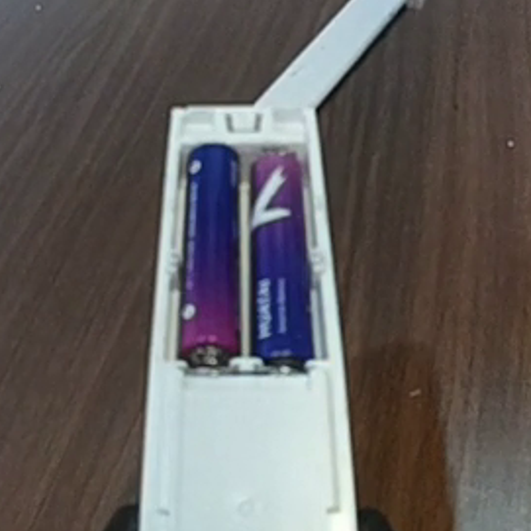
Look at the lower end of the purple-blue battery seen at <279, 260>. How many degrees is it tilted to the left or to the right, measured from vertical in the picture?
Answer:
3 degrees right
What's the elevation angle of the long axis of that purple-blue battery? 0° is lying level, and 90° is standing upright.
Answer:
4 degrees
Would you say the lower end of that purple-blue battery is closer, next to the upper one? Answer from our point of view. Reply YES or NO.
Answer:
YES
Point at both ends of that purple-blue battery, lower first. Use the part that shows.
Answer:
<285, 368> and <273, 153>
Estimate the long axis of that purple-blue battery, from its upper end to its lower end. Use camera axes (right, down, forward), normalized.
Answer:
[0.03, 0.82, -0.57]
